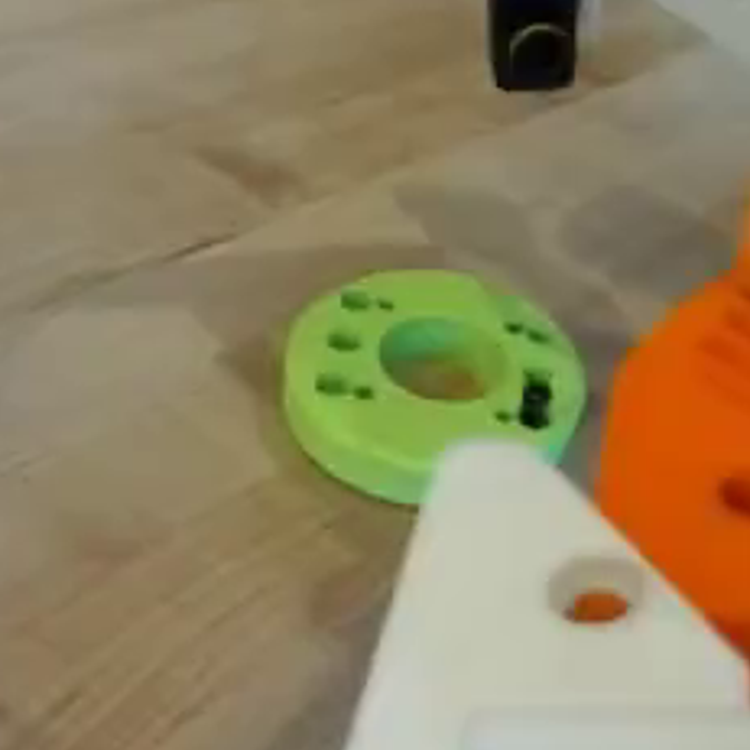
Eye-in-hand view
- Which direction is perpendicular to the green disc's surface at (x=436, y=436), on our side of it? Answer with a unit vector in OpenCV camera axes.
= [0.11, -0.72, -0.69]
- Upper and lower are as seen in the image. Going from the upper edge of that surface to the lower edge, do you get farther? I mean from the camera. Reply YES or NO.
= NO
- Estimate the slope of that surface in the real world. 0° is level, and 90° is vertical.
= 1 degree
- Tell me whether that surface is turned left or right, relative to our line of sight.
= right
